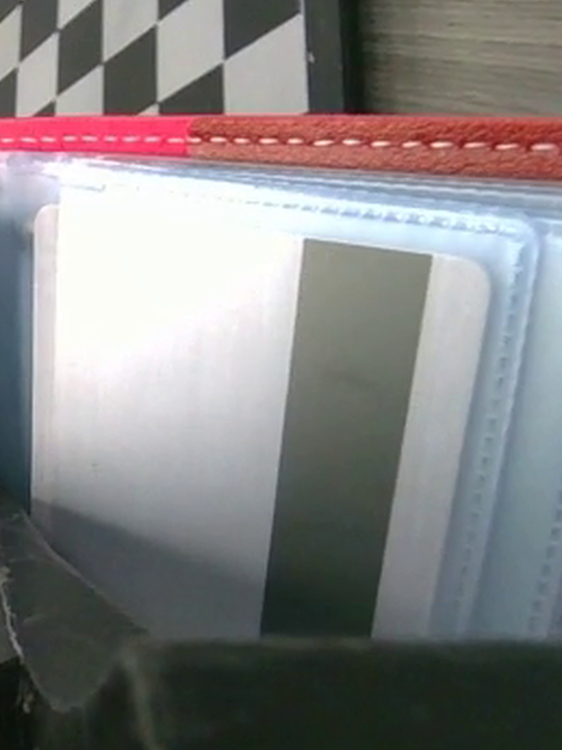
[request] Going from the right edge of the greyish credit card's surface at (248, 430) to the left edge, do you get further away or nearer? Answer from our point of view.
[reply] Further away.
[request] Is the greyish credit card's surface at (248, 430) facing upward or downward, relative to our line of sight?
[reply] Downward.
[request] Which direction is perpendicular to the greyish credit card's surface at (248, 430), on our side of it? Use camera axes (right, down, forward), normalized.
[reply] [-0.52, 0.16, -0.84]
